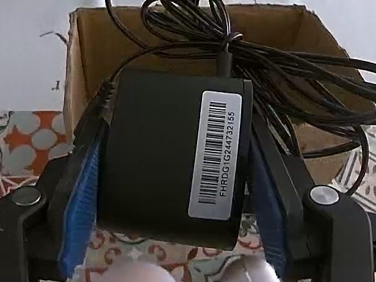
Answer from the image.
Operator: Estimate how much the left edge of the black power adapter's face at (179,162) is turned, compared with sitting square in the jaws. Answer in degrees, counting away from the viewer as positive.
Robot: 3
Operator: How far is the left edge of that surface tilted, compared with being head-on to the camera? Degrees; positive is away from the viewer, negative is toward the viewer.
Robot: 1
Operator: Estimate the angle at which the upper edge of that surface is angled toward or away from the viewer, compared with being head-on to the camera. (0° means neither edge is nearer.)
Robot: 7° away
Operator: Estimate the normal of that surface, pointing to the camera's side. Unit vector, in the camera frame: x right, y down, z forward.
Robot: [0.00, -0.17, -0.98]
